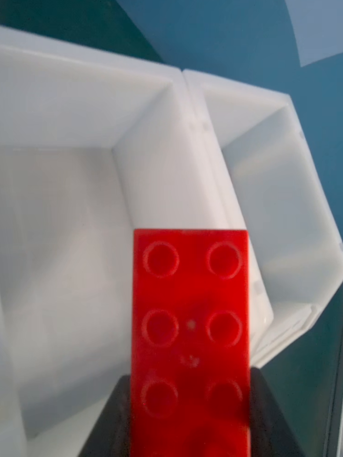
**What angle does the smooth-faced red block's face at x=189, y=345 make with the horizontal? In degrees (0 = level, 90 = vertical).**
39°

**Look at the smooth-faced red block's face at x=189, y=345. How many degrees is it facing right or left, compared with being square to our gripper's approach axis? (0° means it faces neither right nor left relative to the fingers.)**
left by 1°

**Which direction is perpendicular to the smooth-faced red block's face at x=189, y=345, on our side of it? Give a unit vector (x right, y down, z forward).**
[-0.03, -0.07, -1.00]

